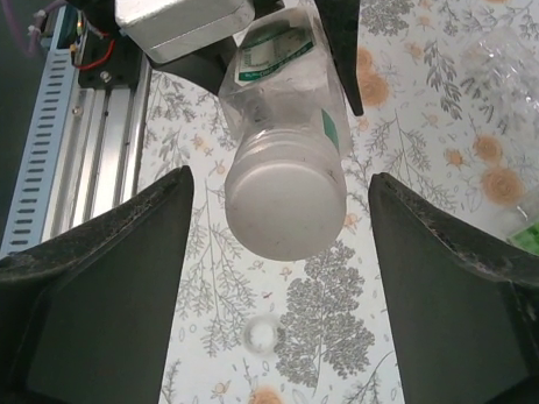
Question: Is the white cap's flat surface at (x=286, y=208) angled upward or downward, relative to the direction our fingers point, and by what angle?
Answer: Up by 28°

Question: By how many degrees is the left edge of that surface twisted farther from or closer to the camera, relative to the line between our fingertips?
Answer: Closer by 3°

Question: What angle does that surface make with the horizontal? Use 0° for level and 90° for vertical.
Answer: 48°

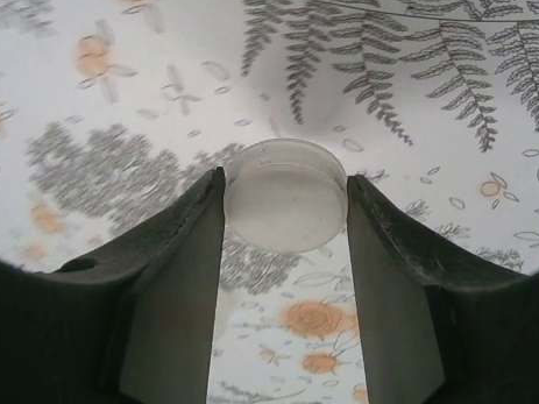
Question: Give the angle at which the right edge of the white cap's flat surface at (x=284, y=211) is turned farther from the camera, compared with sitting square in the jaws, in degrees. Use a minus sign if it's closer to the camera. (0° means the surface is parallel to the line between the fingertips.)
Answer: -1

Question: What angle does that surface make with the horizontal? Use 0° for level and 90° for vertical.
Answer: 5°

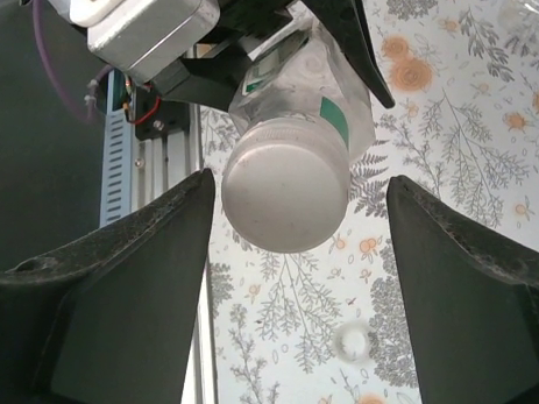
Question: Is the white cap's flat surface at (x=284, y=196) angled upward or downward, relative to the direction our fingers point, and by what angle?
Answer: Up by 34°

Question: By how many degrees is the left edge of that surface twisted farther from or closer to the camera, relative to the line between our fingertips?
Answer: 0°

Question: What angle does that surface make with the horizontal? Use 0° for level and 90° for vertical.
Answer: 45°

